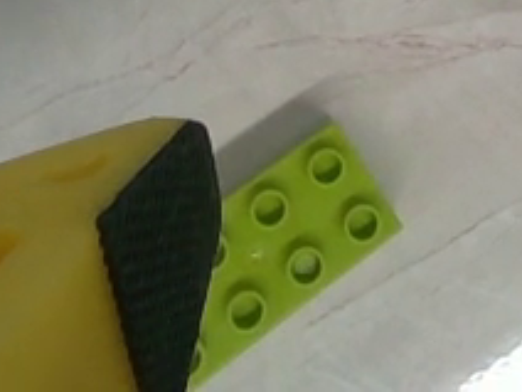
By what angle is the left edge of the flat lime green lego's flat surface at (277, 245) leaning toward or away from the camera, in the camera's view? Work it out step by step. Normal (right, down, forward): [-0.02, 0.13, -0.99]
Result: 0°
